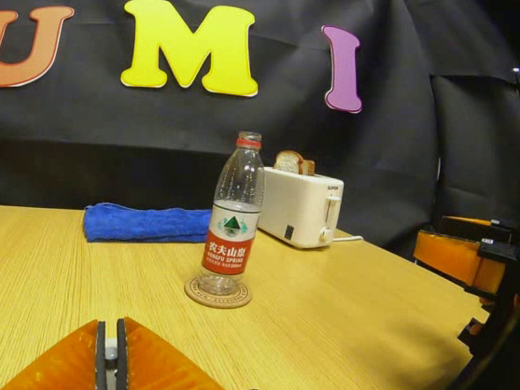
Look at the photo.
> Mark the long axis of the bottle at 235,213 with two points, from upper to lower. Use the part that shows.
248,131 and 214,294
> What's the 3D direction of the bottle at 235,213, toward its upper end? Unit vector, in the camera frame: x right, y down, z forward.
[0.17, -0.98, -0.07]
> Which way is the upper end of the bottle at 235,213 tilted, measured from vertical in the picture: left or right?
right
